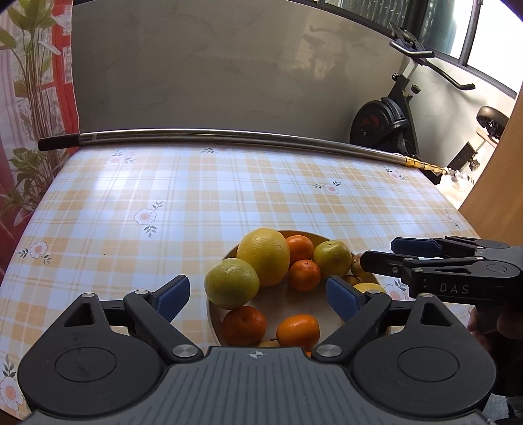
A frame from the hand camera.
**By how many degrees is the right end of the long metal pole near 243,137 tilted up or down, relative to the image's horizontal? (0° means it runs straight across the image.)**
4 degrees down

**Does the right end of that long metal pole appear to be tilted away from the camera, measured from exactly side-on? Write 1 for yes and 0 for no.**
1

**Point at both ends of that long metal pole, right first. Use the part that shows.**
448,172 and 38,145

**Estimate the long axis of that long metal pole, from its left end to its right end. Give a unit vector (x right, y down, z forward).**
(0.97, 0.01, 0.25)

